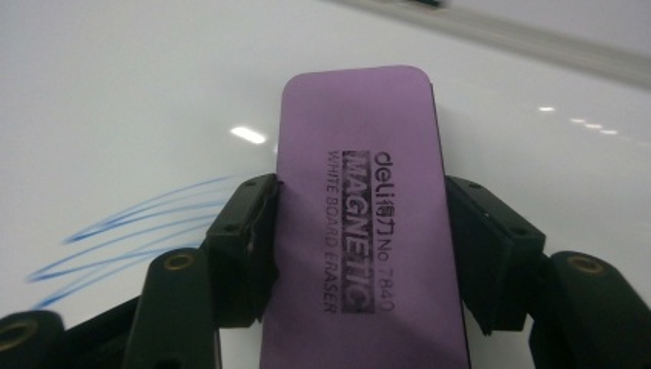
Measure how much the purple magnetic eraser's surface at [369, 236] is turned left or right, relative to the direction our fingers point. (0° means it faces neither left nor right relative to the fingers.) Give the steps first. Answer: Normal (right, down, forward): (-0.13, -0.33, -0.94)
Fingers: (-0.01, -0.31, 0.95)
Result: 10 degrees left
